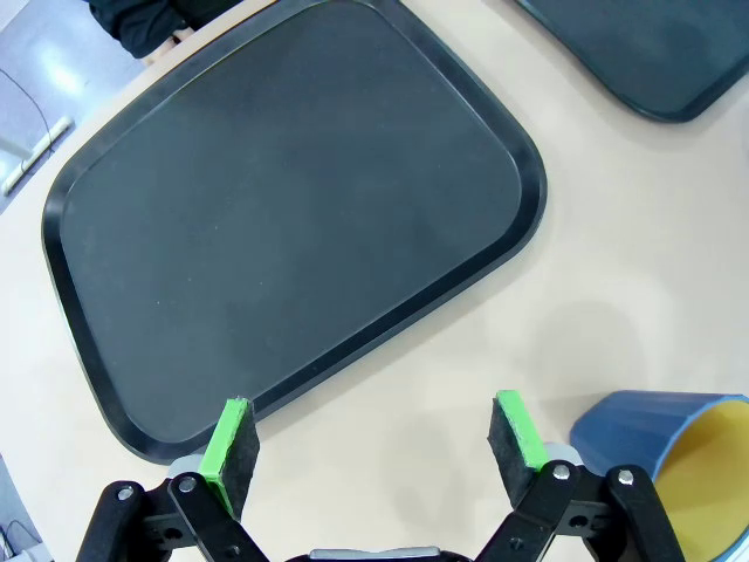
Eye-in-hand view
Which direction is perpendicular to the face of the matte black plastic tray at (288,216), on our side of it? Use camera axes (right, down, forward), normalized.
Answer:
[-0.10, -0.14, -0.99]
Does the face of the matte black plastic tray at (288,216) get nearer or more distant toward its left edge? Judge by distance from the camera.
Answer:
more distant
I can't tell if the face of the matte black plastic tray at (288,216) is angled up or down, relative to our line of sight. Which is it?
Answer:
up
